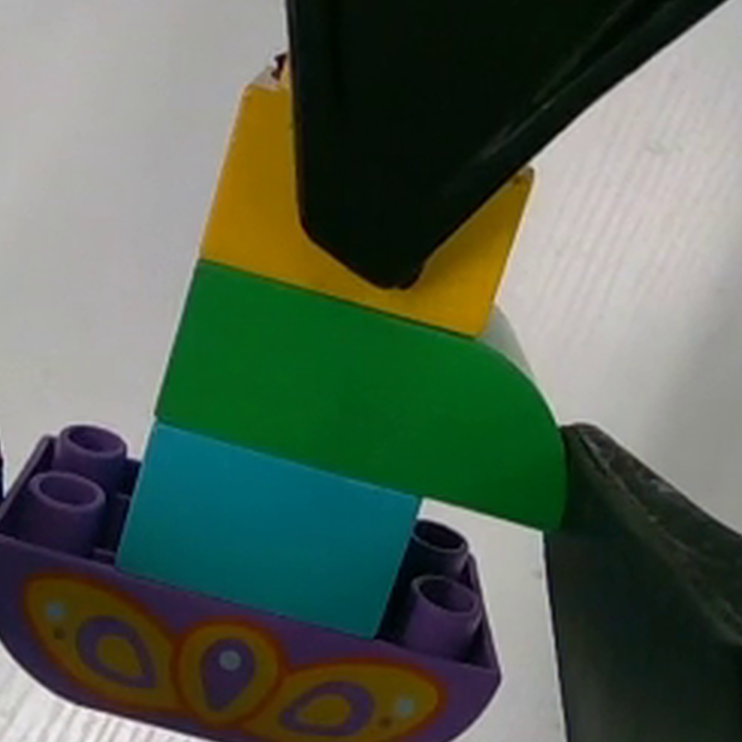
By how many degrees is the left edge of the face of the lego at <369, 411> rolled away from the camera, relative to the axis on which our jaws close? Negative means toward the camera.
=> 3
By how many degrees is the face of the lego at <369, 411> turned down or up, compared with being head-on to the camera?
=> 23 deg down.
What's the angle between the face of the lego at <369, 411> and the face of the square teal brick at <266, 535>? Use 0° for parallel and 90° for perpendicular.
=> 1 deg.
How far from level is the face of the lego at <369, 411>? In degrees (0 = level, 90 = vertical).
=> 36 deg.
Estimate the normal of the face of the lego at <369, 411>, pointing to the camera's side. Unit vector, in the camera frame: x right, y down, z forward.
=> x=0.00, y=0.36, z=-0.93
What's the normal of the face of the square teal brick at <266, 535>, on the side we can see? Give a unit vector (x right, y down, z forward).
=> x=-0.02, y=0.35, z=-0.94
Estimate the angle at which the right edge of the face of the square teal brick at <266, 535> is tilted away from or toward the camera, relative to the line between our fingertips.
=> 4 deg toward.
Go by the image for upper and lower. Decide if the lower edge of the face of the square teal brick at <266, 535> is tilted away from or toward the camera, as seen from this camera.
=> Away.
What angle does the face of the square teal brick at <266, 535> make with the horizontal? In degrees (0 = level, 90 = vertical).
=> 35 deg.
